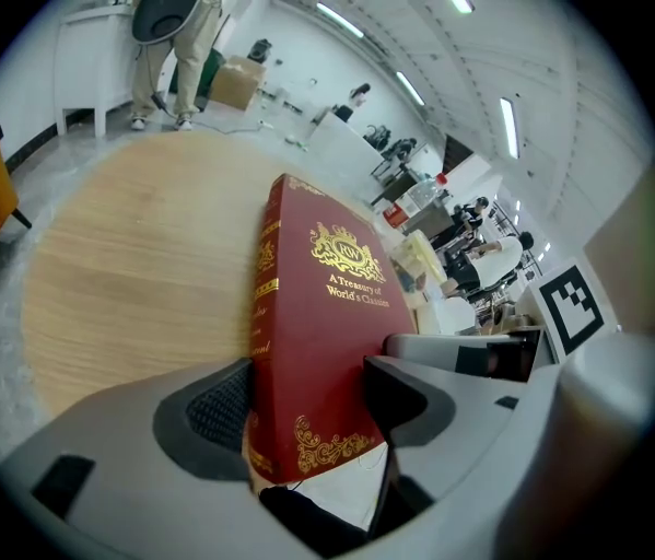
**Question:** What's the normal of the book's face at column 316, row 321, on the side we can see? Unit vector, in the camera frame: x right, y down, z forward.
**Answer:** x=0.59, y=-0.49, z=-0.64

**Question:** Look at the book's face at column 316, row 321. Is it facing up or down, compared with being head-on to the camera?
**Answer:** up

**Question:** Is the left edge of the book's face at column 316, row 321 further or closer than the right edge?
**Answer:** closer

